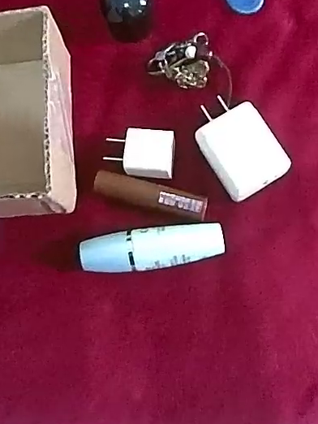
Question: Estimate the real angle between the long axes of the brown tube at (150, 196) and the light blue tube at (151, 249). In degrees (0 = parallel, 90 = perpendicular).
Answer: 25 degrees.

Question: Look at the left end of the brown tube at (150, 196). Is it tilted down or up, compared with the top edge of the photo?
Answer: Up.

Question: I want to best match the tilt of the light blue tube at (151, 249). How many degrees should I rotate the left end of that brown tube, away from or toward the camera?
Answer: Turn it toward the camera by 6 degrees.

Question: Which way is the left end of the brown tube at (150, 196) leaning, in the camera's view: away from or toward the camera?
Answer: Away from the camera.

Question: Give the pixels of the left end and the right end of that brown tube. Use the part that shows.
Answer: (94, 179) and (206, 211)

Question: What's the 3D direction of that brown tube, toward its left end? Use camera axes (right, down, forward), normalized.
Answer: (-0.95, -0.27, 0.16)

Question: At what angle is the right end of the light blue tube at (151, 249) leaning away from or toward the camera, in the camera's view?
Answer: Toward the camera by 6 degrees.

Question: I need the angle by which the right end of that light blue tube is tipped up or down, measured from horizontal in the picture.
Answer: Up by 8 degrees.

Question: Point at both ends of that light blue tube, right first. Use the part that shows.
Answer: (224, 238) and (77, 258)

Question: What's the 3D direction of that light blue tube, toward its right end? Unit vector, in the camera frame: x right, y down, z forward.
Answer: (0.99, -0.16, -0.07)

